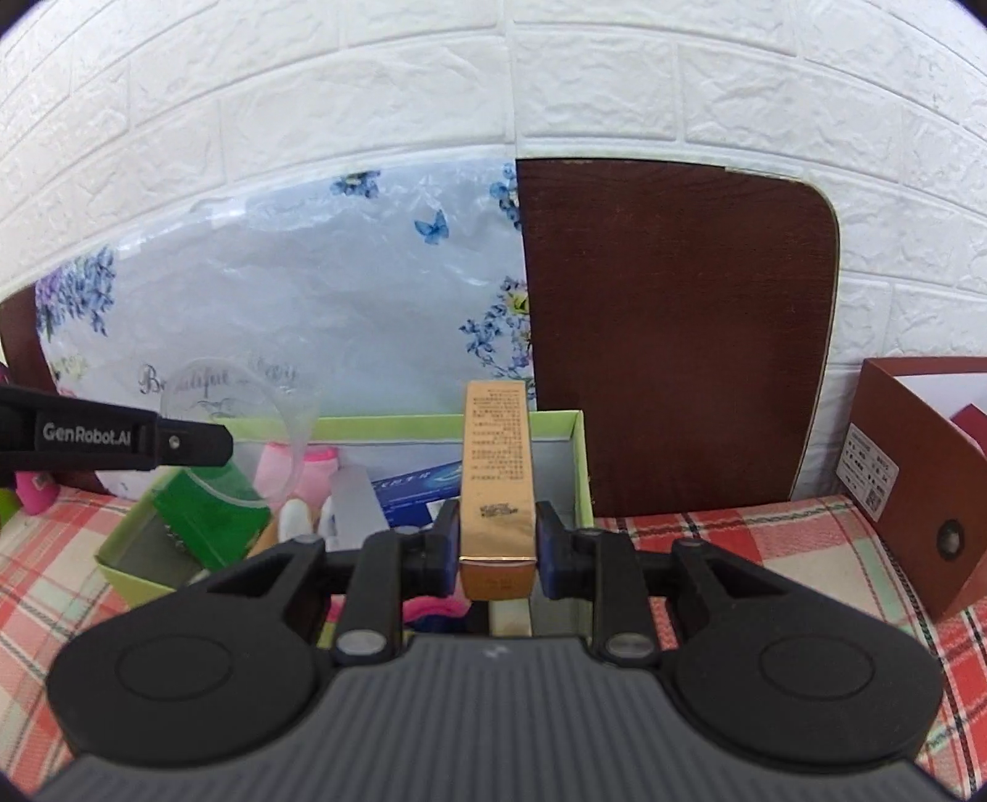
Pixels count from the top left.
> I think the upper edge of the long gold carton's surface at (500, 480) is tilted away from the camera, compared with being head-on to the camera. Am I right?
yes
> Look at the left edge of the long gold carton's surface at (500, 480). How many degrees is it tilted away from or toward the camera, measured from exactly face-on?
2 degrees away from the camera
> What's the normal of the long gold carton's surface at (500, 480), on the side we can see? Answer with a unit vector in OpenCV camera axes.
[-0.04, -0.71, -0.71]
